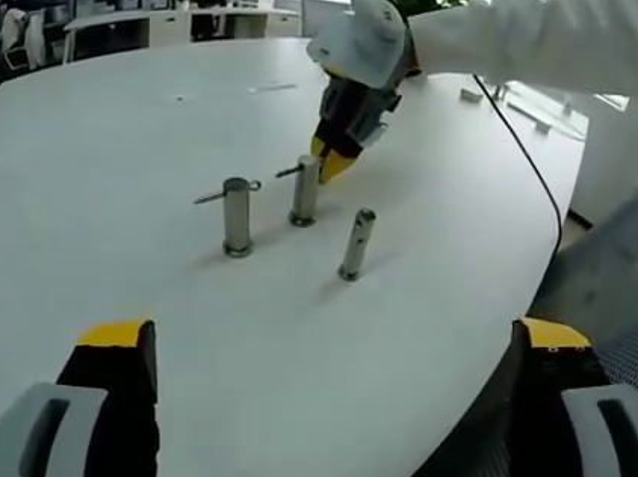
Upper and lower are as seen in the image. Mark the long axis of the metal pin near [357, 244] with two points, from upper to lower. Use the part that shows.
[367, 208] and [346, 280]
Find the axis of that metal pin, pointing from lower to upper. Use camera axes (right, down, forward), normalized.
x=0.13, y=-0.72, z=-0.68
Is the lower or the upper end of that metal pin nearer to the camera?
The upper end.
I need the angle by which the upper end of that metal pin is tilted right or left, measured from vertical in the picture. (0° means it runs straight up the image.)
Right by 16 degrees.
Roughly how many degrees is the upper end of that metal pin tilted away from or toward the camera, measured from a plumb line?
0 degrees.
